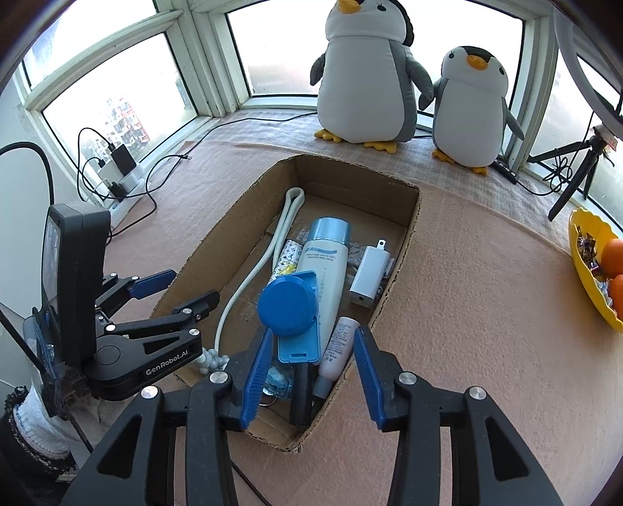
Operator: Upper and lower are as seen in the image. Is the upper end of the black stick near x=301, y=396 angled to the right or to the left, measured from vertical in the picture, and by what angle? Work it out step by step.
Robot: Ends: upper x=302, y=362; lower x=300, y=430
Result: 2 degrees to the right
